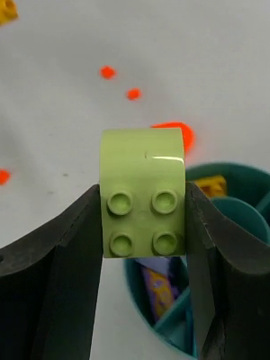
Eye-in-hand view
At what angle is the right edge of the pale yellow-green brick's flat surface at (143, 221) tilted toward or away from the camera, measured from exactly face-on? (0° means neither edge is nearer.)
1 degree toward the camera.
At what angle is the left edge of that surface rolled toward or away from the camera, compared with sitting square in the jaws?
2 degrees toward the camera.
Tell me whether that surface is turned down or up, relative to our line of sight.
Down.
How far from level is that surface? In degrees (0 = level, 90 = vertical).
38 degrees.
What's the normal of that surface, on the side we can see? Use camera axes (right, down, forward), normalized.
[-0.04, 0.13, -0.99]
